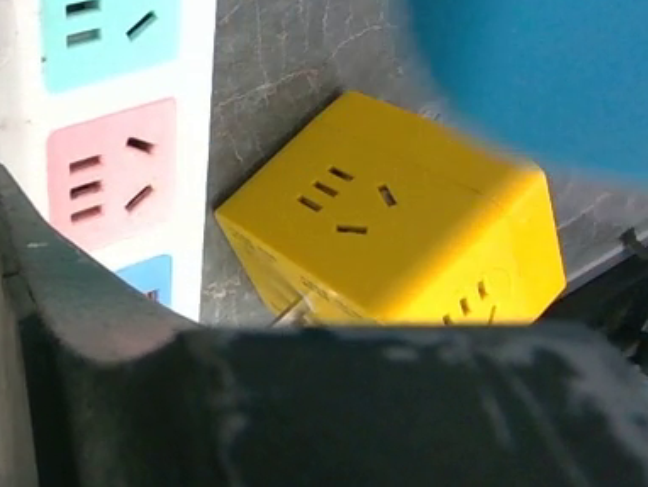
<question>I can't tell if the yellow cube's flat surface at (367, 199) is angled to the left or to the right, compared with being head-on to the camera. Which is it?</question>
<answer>Left</answer>
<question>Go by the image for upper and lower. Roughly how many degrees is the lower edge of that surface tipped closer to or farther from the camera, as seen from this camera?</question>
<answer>36 degrees closer</answer>
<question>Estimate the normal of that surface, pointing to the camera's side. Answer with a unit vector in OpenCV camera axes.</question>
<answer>[-0.22, -0.54, -0.81]</answer>
